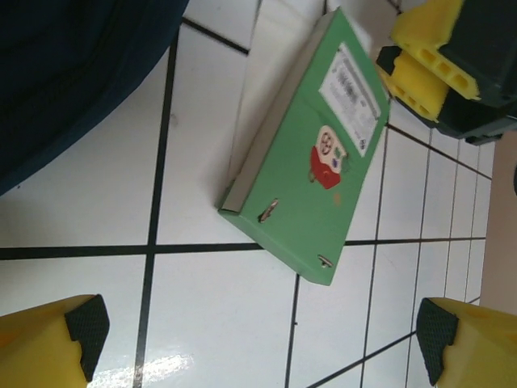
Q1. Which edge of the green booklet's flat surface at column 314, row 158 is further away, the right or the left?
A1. Right

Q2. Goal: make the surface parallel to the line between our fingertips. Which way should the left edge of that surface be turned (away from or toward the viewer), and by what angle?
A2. Turn it away from the viewer by 43°

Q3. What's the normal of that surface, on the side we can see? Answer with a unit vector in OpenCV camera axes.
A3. x=0.68, y=0.04, z=-0.73

